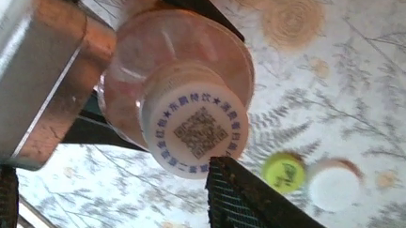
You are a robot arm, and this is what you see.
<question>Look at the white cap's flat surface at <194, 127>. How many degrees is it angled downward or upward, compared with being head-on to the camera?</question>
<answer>downward by 21 deg</answer>
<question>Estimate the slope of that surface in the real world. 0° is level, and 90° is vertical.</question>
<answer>4 deg</answer>
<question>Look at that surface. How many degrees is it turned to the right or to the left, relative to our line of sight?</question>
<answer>to the right by 13 deg</answer>
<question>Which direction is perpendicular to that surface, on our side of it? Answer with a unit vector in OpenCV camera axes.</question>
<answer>x=0.23, y=0.32, z=-0.92</answer>
